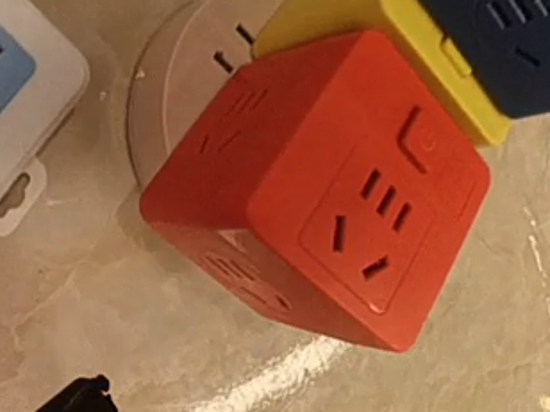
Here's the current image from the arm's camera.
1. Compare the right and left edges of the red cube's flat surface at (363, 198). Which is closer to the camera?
the left edge
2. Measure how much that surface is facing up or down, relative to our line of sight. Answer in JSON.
{"direction": "up", "degrees": 1}
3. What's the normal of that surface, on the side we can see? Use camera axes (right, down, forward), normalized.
[0.54, 0.01, -0.84]
